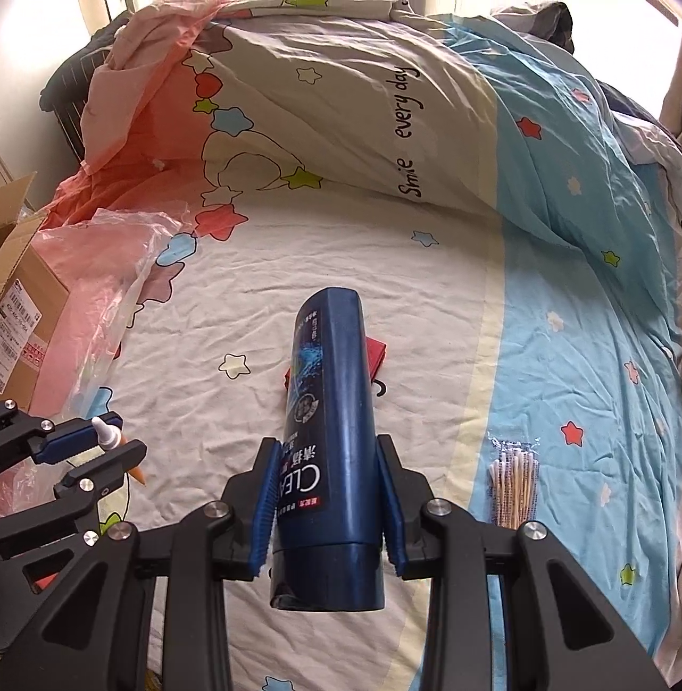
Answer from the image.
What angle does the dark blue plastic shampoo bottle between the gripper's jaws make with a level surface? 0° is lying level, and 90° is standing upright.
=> 17 degrees
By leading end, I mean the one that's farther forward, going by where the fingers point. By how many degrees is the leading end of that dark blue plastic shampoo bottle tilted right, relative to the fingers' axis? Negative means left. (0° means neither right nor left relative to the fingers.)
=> 1
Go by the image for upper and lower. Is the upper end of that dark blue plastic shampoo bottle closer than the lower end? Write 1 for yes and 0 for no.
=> 0
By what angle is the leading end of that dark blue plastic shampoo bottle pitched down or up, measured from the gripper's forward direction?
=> up by 34 degrees
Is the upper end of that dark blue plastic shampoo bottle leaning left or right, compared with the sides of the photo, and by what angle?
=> 0 degrees
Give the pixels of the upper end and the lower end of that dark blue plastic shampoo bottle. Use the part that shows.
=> (329,287) and (327,611)
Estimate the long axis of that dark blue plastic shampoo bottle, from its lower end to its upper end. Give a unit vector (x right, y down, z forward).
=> x=-0.02, y=-0.71, z=0.70
